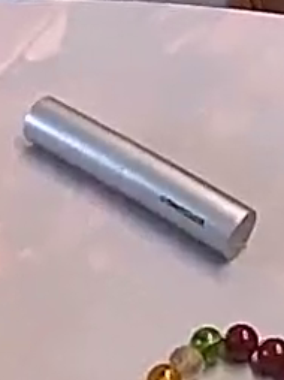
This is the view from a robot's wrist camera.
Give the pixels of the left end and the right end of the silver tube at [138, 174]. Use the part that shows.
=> [26, 113] and [248, 239]
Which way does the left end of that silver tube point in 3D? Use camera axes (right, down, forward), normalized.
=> (-0.79, -0.45, 0.41)
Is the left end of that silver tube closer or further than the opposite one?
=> further
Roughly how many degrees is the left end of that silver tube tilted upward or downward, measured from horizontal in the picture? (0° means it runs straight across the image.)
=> 30° up
